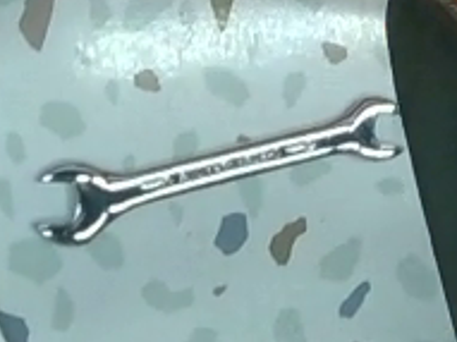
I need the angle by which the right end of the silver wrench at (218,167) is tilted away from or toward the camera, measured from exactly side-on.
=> 12 deg away from the camera.
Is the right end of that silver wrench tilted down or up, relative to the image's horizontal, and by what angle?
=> 15 deg up.
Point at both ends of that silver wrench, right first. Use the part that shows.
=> (400,119) and (34,214)
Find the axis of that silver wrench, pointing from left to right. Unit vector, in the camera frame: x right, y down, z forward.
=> (0.95, -0.24, 0.21)
